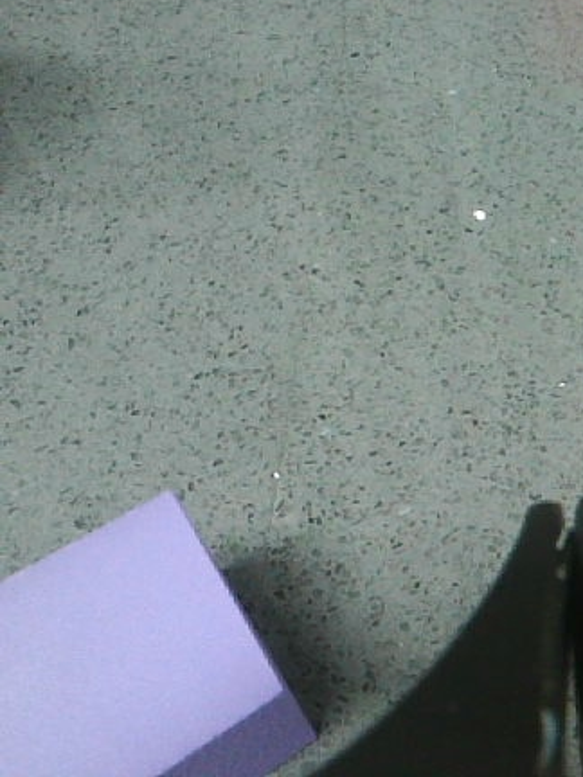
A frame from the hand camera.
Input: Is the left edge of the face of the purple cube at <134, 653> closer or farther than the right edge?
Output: Farther.
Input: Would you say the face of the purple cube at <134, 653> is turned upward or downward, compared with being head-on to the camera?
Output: Up.
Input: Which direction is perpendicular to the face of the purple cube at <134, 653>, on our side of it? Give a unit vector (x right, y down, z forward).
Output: (-0.14, -0.48, -0.86)
